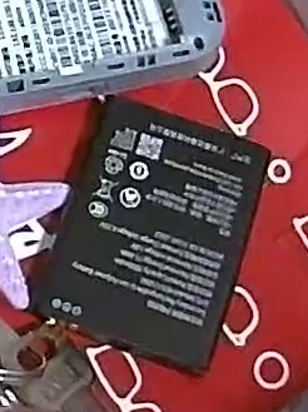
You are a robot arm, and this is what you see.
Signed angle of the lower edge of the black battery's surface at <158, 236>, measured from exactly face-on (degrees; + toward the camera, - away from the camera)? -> 20
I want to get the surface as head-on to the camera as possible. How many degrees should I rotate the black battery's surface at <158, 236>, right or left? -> Turn it left by 13°.
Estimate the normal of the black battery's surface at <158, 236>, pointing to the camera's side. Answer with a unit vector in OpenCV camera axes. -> (0.21, -0.36, -0.91)
